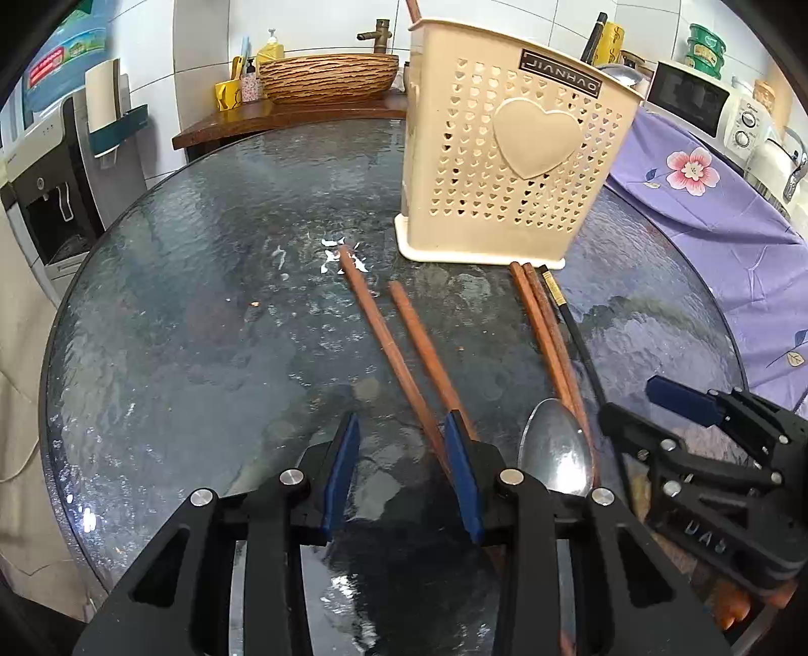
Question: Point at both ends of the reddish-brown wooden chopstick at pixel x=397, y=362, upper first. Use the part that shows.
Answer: x=340, y=246 and x=455, y=476

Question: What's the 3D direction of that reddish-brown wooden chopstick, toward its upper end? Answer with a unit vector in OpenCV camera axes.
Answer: (-0.41, -0.75, 0.51)

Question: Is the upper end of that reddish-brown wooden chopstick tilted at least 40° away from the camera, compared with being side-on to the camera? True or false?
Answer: false

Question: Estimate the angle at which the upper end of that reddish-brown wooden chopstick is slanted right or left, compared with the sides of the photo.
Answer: 27° left

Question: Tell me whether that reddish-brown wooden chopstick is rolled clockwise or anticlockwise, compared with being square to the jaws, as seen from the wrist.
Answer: anticlockwise

